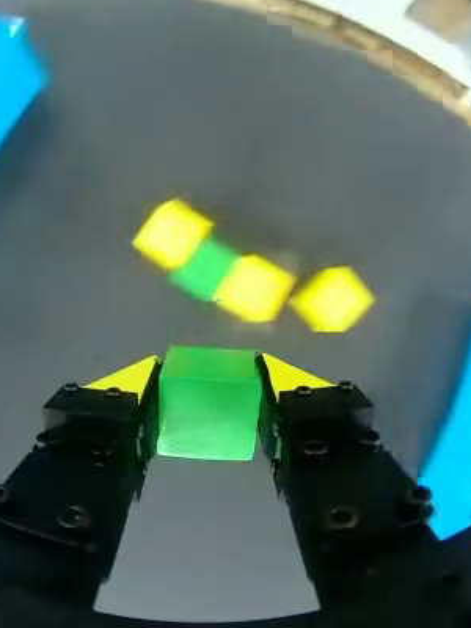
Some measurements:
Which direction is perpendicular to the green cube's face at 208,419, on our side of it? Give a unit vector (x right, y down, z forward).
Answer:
[0.01, 0.22, -0.98]
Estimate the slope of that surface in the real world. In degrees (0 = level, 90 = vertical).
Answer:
13 degrees
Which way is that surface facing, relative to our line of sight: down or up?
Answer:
down
